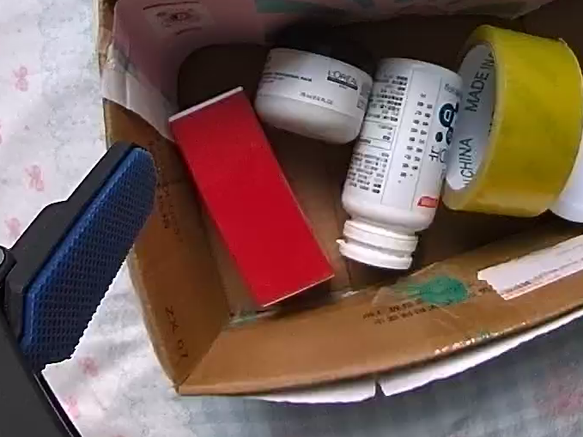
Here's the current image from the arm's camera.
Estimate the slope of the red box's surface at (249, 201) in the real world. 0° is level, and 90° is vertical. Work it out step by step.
Normal (right, down, forward): x=-0.02, y=0.14, z=-0.99
Up: x=-0.01, y=0.15, z=-0.99
Result: 1°
